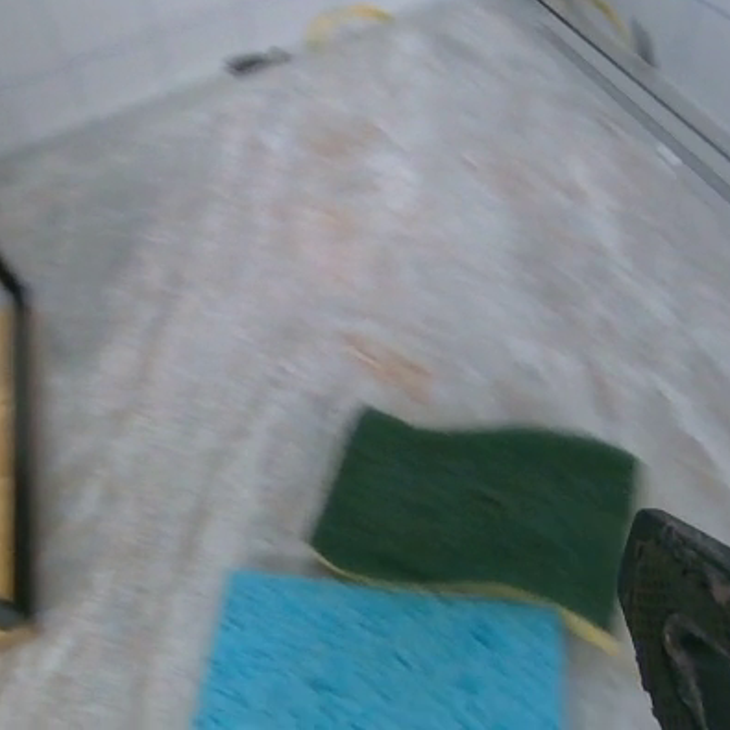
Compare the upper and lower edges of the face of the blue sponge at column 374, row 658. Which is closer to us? Lower
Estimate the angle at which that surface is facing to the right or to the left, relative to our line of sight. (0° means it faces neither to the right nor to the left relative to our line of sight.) Left by 8 degrees
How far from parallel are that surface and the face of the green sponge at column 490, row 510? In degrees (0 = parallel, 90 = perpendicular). 0 degrees
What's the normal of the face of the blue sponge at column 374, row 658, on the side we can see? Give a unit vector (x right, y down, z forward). (-0.14, -0.56, -0.82)
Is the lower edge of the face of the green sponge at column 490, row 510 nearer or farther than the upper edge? Nearer
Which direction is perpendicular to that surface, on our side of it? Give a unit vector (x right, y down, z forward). (-0.15, -0.56, -0.81)
